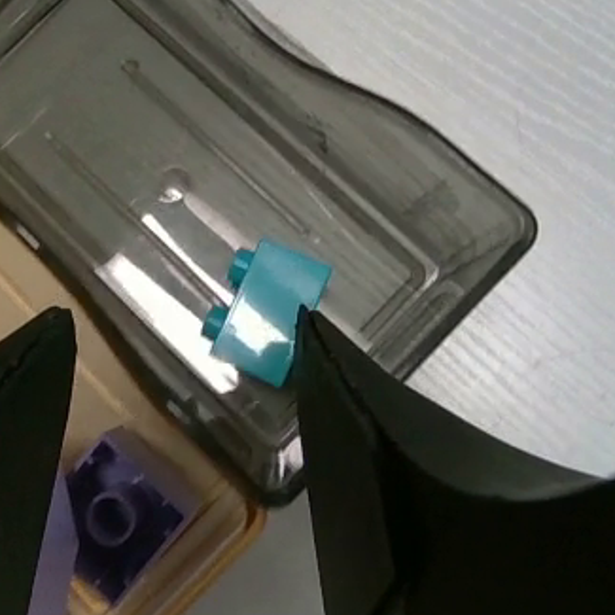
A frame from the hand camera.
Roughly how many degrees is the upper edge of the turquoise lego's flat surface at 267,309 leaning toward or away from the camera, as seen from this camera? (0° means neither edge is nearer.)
3 deg away.
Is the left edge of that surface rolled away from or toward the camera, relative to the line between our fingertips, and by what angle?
5 deg away.
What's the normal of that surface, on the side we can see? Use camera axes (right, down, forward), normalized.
(0.03, -0.06, -1.00)
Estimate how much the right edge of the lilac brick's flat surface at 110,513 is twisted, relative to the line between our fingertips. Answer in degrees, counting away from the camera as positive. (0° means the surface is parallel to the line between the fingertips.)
-10
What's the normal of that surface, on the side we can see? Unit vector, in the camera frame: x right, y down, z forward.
(-0.04, -0.04, -1.00)
